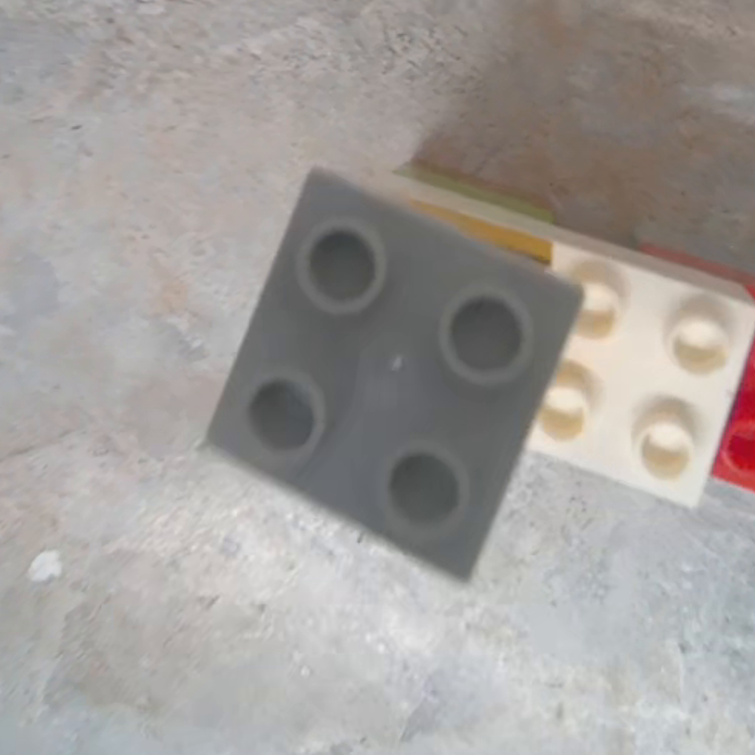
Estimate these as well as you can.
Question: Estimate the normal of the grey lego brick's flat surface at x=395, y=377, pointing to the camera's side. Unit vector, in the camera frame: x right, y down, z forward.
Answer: (-0.16, 0.25, -0.96)

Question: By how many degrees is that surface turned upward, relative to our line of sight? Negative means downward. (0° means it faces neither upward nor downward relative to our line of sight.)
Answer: -14

